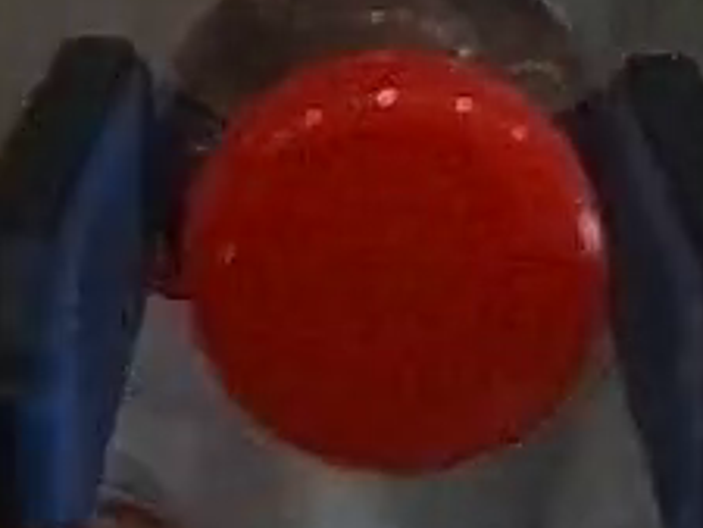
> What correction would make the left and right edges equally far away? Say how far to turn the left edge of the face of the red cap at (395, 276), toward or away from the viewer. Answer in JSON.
{"turn": "toward", "degrees": 3}
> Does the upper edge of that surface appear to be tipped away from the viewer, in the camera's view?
no
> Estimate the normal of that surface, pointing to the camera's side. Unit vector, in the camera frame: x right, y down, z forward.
[-0.06, 0.37, -0.93]
